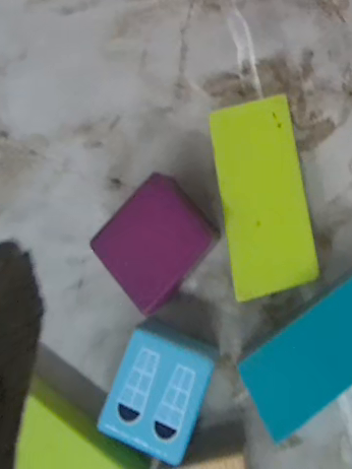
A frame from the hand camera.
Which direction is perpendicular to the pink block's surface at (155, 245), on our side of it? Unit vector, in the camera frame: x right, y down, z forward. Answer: x=-0.17, y=0.02, z=-0.98
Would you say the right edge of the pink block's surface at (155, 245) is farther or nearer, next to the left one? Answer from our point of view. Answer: nearer
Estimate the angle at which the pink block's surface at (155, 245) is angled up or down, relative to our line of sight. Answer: 2° down
